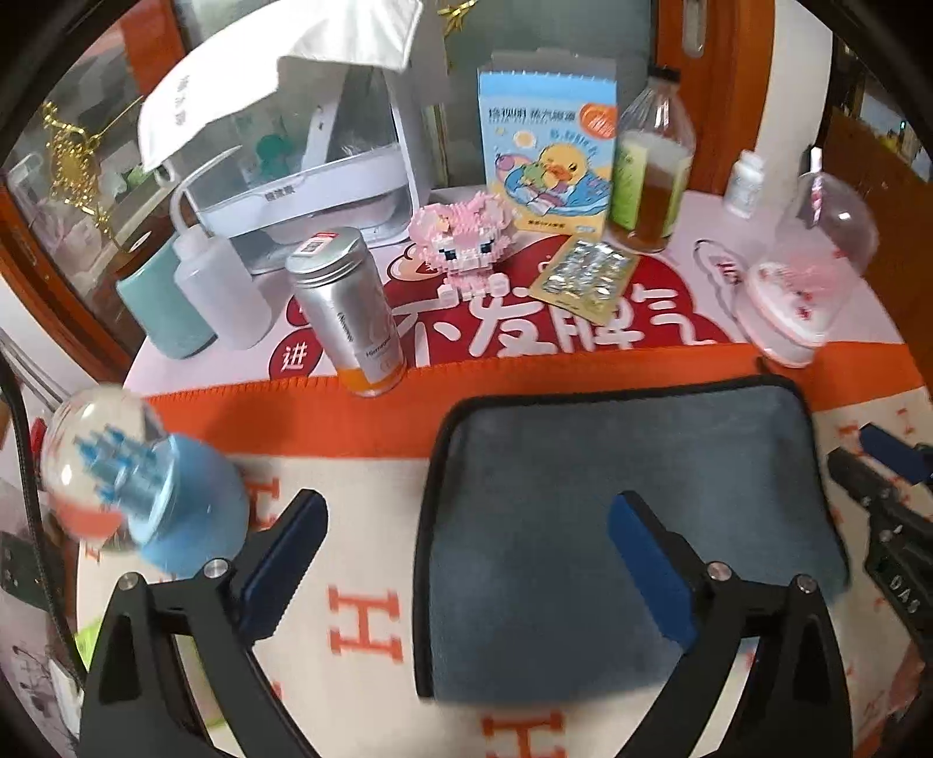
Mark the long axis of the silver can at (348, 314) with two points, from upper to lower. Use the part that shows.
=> (317, 234) and (382, 394)
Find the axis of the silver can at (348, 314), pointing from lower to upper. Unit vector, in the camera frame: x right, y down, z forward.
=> [-0.12, -0.68, -0.72]
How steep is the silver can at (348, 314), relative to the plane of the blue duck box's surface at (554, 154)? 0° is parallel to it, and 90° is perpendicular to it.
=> 8 degrees
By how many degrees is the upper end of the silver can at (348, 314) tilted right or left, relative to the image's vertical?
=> left by 22 degrees
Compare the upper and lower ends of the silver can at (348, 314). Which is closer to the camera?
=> the upper end
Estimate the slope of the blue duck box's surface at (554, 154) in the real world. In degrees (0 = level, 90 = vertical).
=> 89 degrees
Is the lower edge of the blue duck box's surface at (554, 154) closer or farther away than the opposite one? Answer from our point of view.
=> farther away
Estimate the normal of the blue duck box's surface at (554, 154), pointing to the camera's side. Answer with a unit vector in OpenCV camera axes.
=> [-0.21, 0.82, -0.54]
